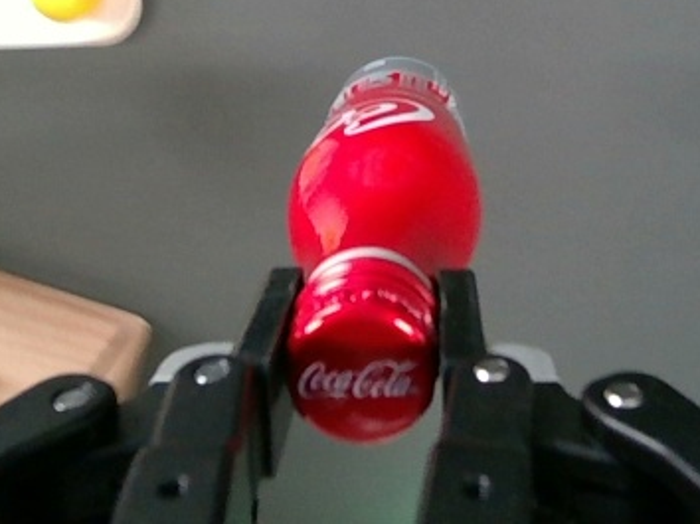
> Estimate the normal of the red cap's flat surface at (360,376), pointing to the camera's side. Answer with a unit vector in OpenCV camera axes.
[-0.09, 0.43, -0.90]
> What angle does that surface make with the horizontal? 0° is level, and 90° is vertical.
4 degrees
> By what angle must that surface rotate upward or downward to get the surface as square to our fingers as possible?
turn it 3 degrees up
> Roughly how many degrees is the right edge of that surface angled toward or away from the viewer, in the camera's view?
5 degrees toward
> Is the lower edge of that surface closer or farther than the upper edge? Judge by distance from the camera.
farther
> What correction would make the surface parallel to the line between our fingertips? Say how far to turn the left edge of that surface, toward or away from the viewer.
turn it 1 degree toward the viewer
